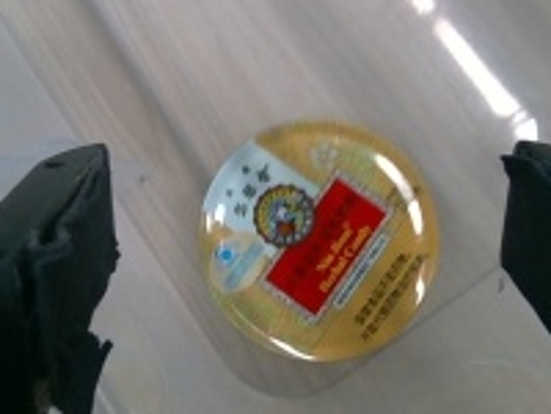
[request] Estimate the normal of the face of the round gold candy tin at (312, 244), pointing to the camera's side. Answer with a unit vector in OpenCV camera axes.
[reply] [-0.01, -0.01, -1.00]
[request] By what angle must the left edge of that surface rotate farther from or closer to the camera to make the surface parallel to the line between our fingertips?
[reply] Turn it 3 degrees closer to the camera.
